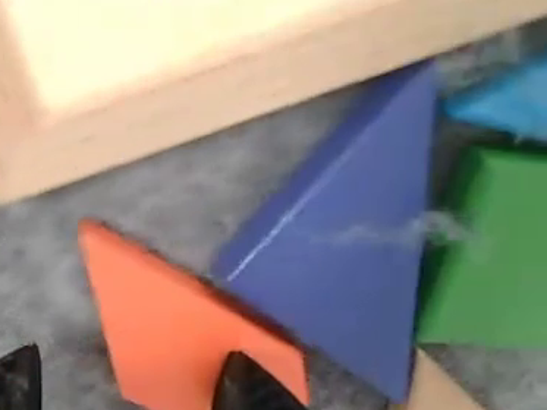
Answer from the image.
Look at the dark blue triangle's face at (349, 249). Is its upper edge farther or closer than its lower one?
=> Closer
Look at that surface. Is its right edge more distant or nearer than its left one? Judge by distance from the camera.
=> More distant
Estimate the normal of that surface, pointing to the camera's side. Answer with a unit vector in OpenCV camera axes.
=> [0.28, 0.36, -0.89]
